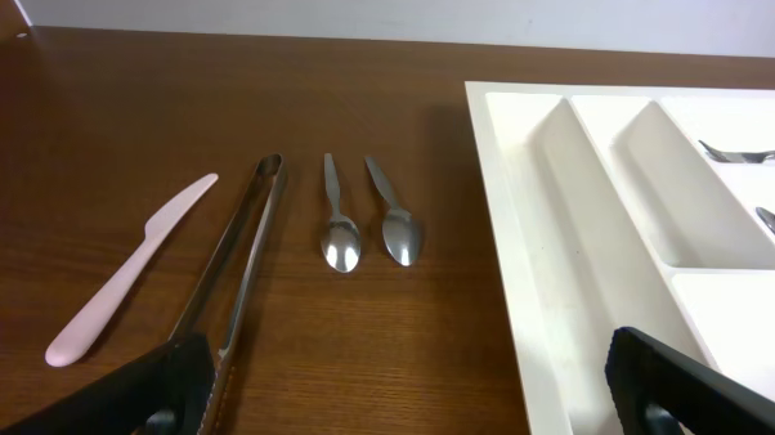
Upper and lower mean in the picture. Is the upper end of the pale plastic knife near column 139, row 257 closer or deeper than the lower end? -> Deeper
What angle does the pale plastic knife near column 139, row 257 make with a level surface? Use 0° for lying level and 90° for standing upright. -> 1°
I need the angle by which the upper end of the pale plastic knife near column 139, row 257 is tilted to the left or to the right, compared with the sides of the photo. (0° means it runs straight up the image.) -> To the right by 38°
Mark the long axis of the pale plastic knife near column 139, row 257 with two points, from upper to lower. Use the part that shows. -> column 207, row 168 and column 54, row 366
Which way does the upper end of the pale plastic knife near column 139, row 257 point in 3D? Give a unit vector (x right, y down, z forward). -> x=0.15, y=-0.69, z=0.71
